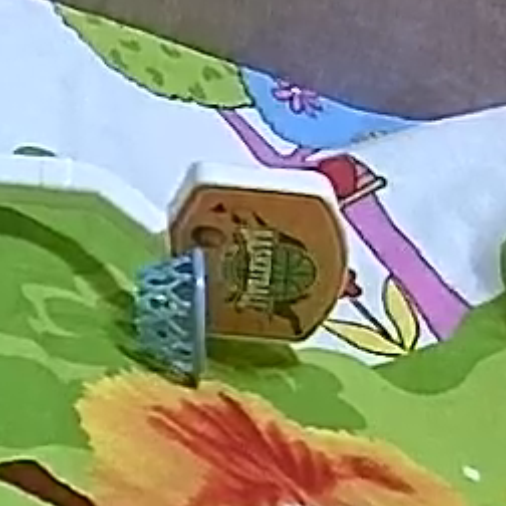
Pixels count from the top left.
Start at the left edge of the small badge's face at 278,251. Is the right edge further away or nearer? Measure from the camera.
Further away
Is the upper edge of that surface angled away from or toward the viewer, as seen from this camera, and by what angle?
Toward the viewer by 47°
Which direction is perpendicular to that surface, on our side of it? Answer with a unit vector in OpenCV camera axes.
[0.16, 0.72, -0.67]
